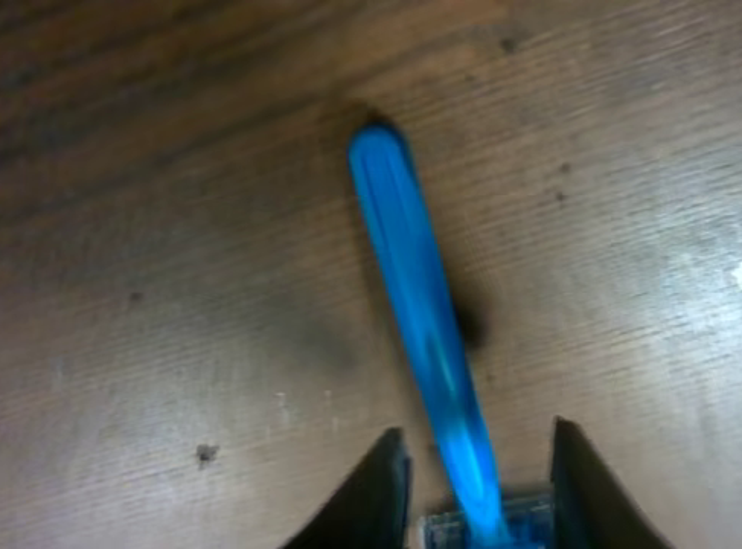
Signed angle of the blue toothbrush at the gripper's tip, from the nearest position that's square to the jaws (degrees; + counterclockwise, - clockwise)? 14
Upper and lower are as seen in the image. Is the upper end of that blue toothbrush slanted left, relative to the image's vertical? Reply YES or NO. YES
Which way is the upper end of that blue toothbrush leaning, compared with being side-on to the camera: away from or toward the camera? Toward
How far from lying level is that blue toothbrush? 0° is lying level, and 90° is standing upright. 8 degrees
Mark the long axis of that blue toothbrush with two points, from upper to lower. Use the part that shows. (370, 125) and (494, 548)
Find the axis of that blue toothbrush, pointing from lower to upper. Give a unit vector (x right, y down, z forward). x=-0.29, y=-0.92, z=-0.27
